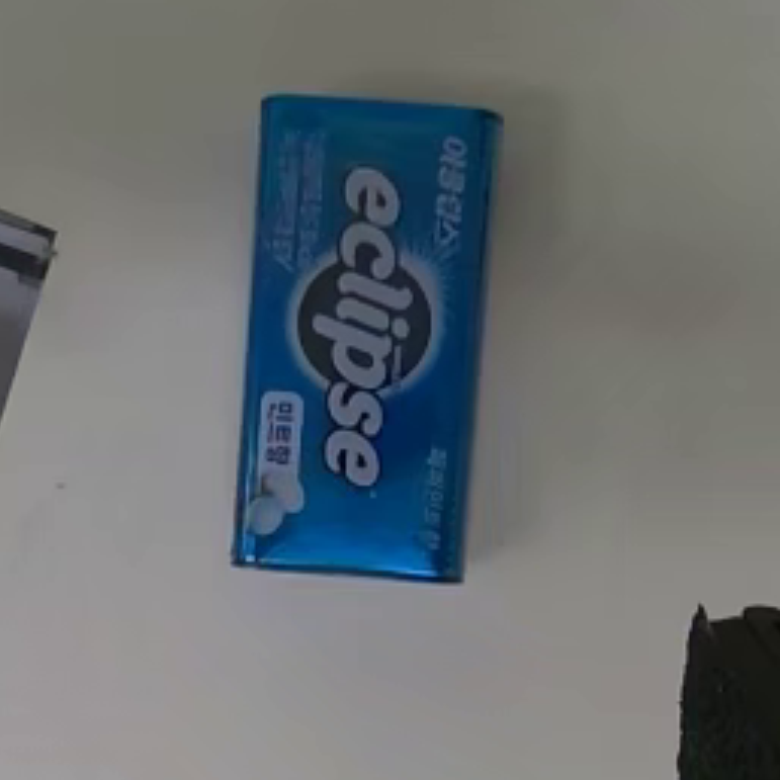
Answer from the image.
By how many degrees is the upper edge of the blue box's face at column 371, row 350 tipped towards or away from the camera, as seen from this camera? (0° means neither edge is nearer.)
5° away.
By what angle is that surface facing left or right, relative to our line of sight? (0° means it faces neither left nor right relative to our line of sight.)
0°.
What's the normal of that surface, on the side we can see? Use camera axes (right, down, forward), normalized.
(0.01, -0.05, -1.00)
